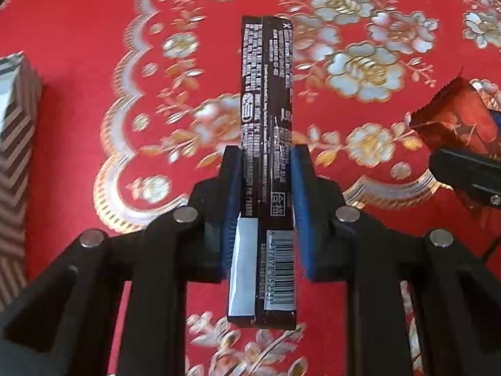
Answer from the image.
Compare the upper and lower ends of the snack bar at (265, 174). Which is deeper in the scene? The upper end
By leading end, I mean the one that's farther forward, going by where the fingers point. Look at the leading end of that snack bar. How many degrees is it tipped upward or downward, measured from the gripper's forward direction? 44 degrees upward
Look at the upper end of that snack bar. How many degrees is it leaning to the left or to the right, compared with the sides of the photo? 1 degree to the right
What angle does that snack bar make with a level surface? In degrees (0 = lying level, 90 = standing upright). 8 degrees
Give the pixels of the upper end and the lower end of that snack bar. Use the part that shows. (268, 16) and (262, 329)
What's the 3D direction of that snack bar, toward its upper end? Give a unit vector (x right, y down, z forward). (0.04, -0.99, 0.17)
